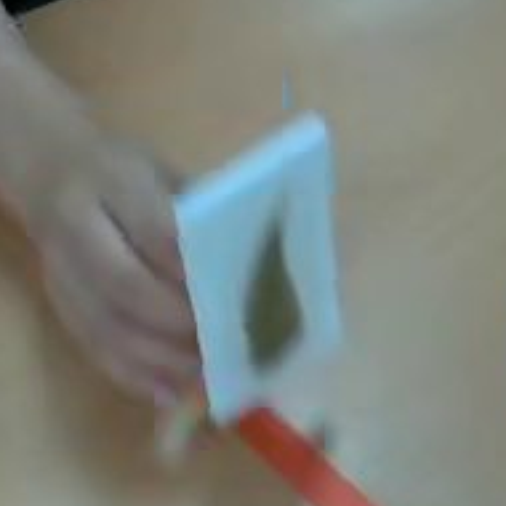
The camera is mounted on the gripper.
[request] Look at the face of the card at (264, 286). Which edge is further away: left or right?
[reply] the right edge
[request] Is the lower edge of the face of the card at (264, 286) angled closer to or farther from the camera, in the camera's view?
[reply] farther from the camera
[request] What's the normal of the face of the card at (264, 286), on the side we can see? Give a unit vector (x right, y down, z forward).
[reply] x=0.71, y=0.31, z=-0.63
